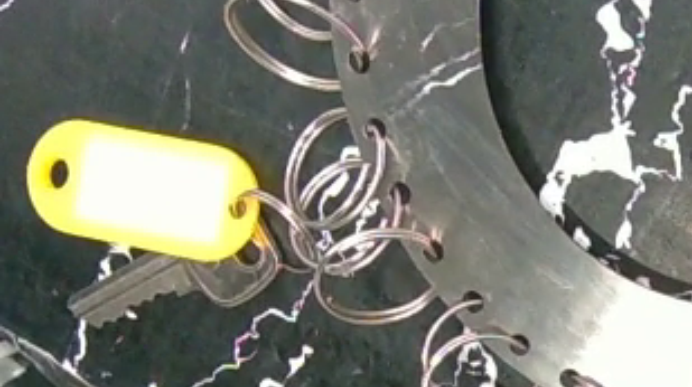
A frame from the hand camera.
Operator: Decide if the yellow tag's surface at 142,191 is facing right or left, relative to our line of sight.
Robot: Left
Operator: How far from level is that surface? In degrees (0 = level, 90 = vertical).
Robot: 7 degrees
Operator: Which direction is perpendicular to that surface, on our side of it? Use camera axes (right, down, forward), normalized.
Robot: (-0.49, 0.04, -0.87)
